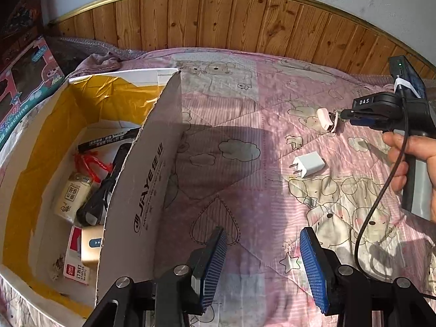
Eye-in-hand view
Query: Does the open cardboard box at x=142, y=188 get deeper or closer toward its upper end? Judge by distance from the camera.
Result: deeper
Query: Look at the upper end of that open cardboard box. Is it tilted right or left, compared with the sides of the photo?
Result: right
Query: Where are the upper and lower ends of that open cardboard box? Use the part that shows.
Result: x=186, y=73 and x=125, y=311
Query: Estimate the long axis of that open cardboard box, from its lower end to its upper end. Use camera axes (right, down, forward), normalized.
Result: (0.11, -0.83, 0.54)
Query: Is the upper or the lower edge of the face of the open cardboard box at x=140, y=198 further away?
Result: the lower edge
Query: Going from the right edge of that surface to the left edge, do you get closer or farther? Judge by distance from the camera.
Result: closer
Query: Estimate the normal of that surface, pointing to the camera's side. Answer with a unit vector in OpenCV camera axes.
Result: (0.99, 0.10, -0.05)
